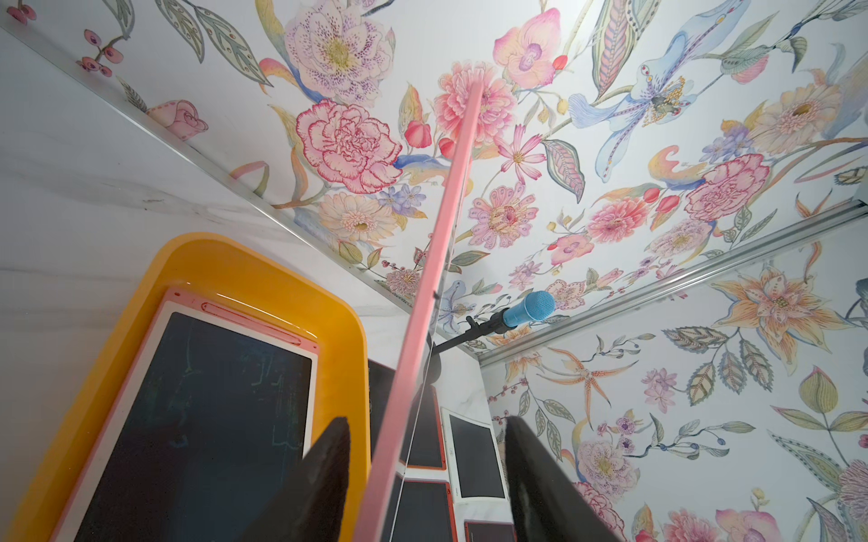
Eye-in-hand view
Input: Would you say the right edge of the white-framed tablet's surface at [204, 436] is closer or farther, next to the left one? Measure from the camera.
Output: Farther
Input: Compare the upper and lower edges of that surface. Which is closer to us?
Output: Lower
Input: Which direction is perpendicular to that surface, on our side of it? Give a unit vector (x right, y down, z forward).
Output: x=0.84, y=-0.43, z=-0.33
